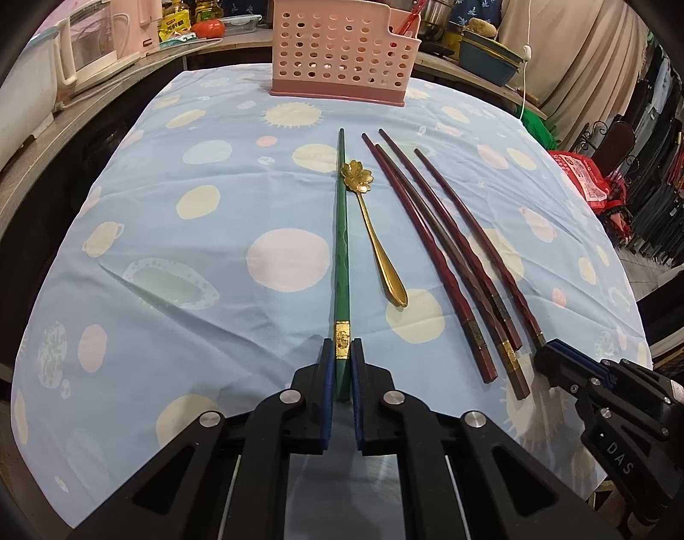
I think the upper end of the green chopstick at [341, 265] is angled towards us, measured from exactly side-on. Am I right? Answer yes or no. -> No
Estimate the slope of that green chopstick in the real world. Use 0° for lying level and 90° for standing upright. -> 1 deg
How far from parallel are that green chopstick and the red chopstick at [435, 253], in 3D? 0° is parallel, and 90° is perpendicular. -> 15 deg
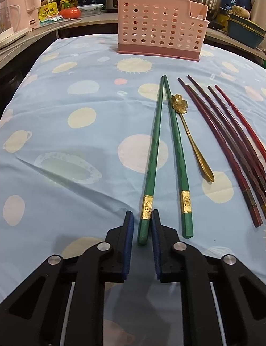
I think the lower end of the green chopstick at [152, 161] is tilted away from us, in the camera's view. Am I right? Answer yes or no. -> No
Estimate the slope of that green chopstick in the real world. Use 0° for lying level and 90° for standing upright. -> 1 deg
